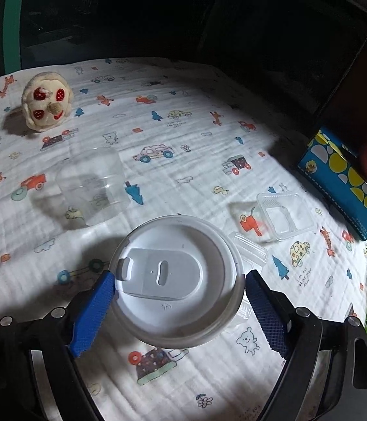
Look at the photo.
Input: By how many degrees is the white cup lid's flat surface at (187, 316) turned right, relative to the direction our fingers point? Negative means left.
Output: -7
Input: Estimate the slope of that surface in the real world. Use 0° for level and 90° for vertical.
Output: 19°
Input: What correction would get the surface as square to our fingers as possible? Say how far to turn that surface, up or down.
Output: turn it down by 40°
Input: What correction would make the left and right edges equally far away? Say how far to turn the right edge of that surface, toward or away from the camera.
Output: turn it away from the camera by 2°
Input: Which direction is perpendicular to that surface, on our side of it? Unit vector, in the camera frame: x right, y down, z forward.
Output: x=-0.05, y=-0.46, z=-0.88
